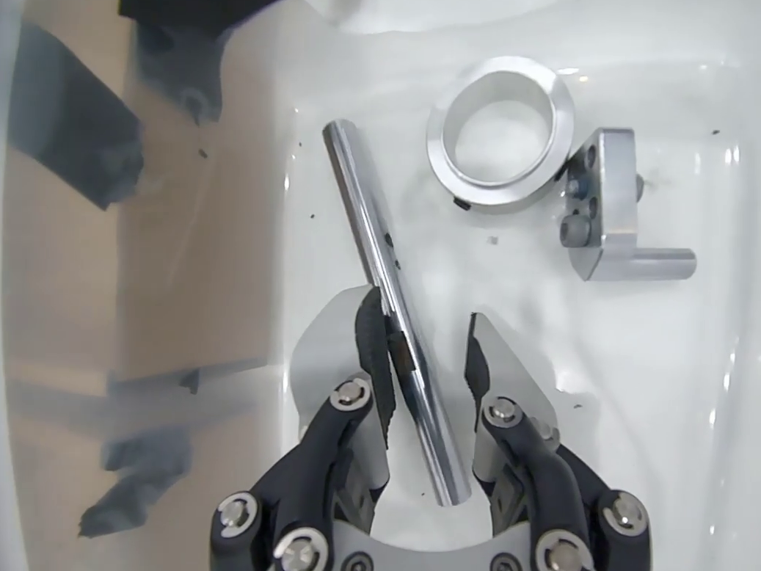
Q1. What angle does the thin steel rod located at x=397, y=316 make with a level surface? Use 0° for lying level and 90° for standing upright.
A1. 2 degrees.

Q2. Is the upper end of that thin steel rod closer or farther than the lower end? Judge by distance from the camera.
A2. Farther.

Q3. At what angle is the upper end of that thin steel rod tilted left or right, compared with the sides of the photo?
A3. Left by 17 degrees.

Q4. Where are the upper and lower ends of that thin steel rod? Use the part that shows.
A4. x=336, y=120 and x=457, y=504

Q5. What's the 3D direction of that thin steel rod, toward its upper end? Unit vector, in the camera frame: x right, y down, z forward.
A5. [-0.28, -0.93, 0.22]

